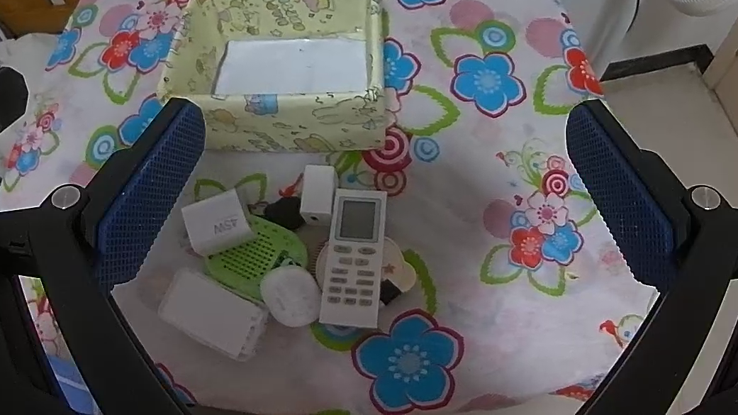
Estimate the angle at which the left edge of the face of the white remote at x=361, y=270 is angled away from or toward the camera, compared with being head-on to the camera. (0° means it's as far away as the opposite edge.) 6° away
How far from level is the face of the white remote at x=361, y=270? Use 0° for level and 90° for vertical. 1°
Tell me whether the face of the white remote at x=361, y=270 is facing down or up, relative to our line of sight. up
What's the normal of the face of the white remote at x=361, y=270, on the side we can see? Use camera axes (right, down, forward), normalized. [-0.09, -0.33, -0.94]
